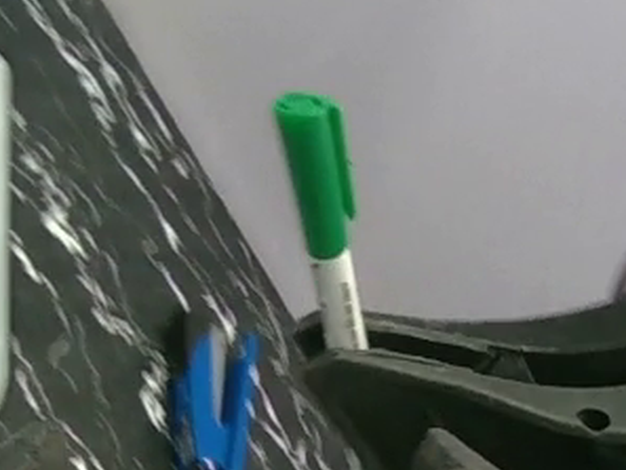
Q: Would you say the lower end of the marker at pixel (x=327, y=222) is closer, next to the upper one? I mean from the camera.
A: No
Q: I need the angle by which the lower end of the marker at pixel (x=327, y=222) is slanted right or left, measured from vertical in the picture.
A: Right by 9 degrees
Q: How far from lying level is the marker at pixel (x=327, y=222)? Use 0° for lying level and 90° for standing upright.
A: 36 degrees
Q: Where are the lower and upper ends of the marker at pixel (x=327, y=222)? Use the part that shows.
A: (x=346, y=351) and (x=306, y=90)
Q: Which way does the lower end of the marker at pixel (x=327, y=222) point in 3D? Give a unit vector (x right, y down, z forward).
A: x=0.13, y=0.78, z=0.61
